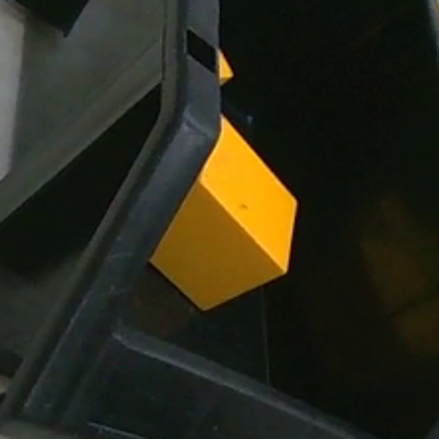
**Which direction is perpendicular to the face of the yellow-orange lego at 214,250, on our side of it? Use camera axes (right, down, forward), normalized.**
(-0.11, 0.68, -0.73)

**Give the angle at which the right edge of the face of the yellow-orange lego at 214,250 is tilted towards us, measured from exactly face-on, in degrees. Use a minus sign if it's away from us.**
9

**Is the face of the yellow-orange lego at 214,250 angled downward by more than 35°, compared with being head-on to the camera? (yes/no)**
yes

